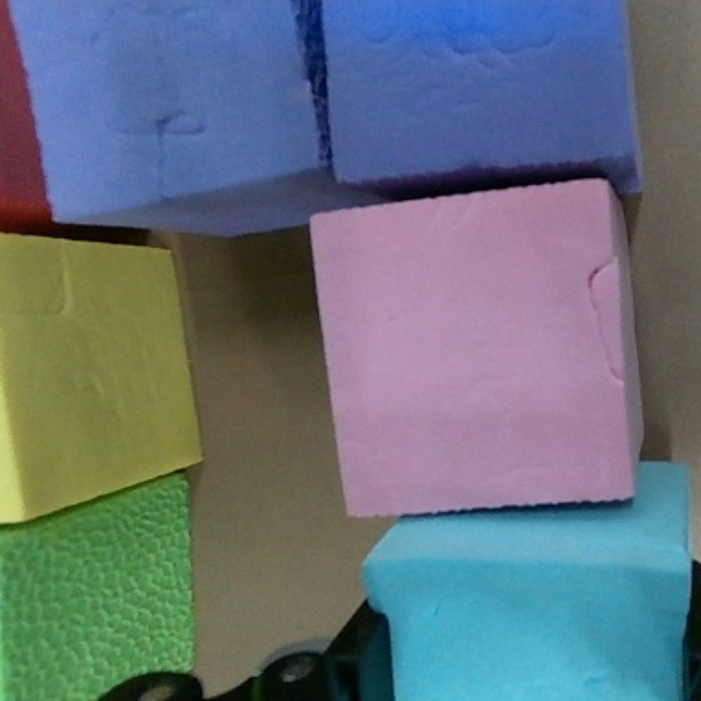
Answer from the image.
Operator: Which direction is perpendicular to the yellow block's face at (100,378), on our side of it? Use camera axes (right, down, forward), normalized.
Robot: (0.89, -0.08, -0.44)
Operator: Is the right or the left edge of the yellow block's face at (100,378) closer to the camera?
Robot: Left
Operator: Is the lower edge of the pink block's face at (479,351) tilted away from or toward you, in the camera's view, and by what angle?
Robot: 5° away
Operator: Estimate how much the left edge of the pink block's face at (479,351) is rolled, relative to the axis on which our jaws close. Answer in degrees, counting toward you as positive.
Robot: -6
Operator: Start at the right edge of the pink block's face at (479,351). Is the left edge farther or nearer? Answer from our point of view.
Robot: Farther
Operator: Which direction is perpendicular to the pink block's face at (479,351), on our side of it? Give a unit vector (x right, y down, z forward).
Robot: (-0.41, 0.08, -0.91)
